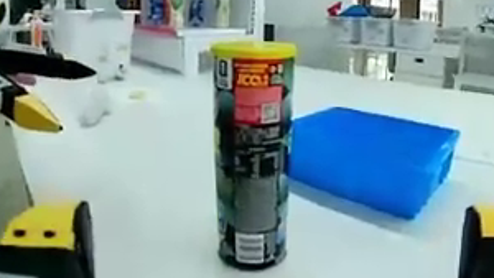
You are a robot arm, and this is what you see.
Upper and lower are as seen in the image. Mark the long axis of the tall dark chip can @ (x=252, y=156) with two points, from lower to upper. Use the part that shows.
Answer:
(x=254, y=268) and (x=251, y=41)
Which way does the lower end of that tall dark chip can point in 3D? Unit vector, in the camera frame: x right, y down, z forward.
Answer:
[0.01, 0.92, 0.39]
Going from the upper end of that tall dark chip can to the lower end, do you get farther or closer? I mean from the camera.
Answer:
Farther.
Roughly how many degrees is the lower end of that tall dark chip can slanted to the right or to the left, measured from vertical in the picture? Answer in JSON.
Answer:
{"direction": "right", "degrees": 1}
